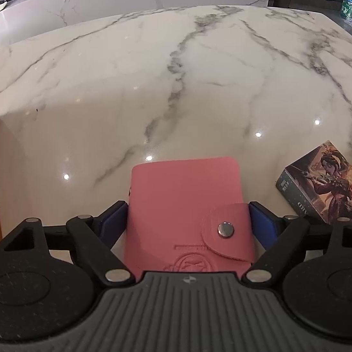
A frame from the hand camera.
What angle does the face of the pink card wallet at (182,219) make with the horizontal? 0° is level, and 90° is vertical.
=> 8°
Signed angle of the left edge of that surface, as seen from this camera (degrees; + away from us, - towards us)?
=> 6
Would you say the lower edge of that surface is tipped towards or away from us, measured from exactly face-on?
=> towards us
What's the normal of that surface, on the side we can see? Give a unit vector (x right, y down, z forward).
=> [-0.13, -0.43, -0.90]
